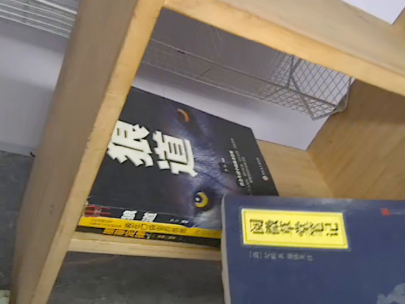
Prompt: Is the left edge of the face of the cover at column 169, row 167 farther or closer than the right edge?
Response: Closer.

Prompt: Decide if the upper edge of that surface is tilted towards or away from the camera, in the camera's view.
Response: Away.

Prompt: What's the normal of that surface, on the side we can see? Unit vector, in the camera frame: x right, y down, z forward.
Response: x=0.49, y=-0.62, z=-0.61

